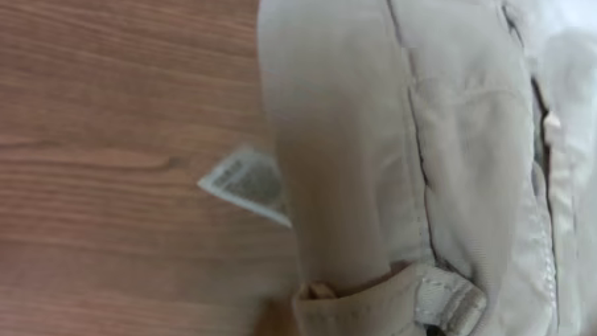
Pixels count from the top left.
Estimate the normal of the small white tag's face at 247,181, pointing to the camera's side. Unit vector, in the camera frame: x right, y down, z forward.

[-0.14, 0.11, -0.98]

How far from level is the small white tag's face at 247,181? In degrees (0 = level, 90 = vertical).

1 deg

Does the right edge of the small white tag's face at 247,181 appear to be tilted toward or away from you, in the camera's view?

Toward

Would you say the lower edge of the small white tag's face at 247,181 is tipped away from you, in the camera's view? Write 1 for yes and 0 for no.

1

